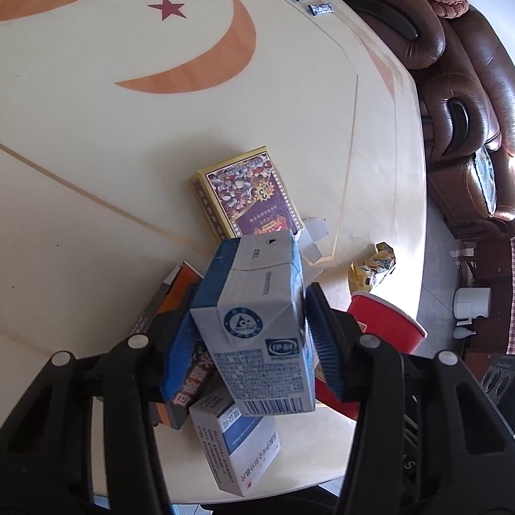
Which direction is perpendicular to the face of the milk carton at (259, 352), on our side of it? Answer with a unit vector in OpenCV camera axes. (-0.11, 0.45, -0.89)
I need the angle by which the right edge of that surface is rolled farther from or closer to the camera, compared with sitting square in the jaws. 7 degrees closer.
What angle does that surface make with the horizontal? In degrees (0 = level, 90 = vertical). 48 degrees.
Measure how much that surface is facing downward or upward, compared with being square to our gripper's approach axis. 5 degrees down.
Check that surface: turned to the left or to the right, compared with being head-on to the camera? Left.
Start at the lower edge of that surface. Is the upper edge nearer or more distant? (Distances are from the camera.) Nearer.
